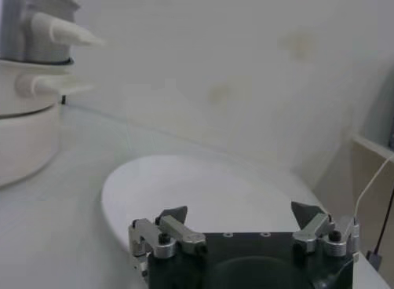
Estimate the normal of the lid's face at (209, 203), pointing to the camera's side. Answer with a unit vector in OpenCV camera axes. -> [0.30, -0.90, -0.32]
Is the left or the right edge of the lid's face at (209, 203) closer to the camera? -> left
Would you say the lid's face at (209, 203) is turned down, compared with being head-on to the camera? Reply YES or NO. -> NO
